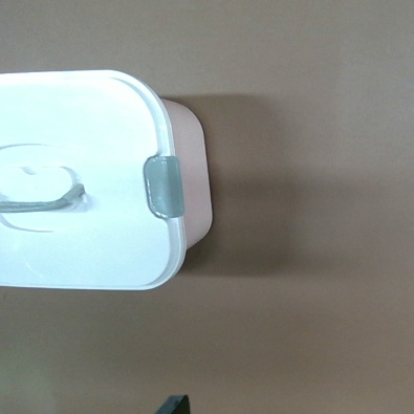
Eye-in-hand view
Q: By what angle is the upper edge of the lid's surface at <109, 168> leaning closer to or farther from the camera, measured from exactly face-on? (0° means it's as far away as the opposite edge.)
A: closer by 8 deg
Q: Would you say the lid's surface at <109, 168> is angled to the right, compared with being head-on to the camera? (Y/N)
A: N
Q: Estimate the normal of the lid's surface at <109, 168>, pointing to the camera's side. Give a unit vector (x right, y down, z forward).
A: x=-0.42, y=0.18, z=-0.89
